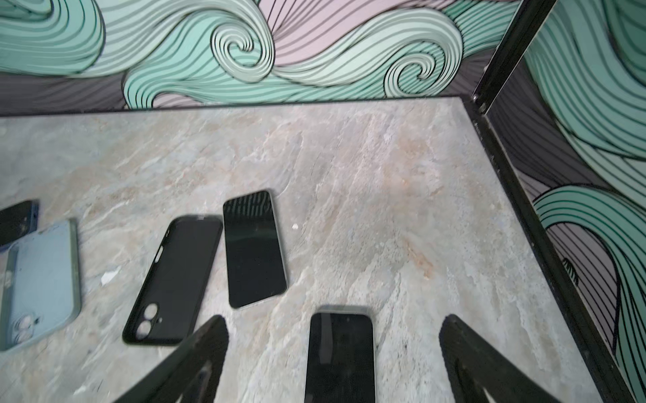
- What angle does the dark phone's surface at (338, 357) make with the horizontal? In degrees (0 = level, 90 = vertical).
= 3 degrees.
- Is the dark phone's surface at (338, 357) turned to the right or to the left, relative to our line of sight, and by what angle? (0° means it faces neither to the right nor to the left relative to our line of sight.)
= 2 degrees left.
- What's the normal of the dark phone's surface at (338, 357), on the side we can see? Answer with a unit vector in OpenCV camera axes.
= x=-0.09, y=-0.48, z=-0.87
